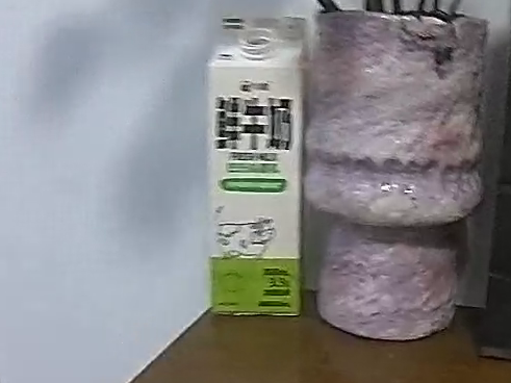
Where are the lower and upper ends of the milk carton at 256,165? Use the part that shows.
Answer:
257,313 and 261,18
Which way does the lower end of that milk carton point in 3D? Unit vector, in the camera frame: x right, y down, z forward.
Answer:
x=0.00, y=0.98, z=0.20
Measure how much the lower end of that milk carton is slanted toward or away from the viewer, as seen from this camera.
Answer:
Away by 10°
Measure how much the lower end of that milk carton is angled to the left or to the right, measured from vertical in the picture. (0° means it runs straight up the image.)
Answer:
Left by 1°
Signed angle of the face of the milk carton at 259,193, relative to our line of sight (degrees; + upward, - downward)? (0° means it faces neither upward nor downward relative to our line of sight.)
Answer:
-12
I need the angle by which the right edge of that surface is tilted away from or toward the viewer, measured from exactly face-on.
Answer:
Toward by 8°
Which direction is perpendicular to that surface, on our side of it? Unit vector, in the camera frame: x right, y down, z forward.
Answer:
x=-0.13, y=0.21, z=-0.97
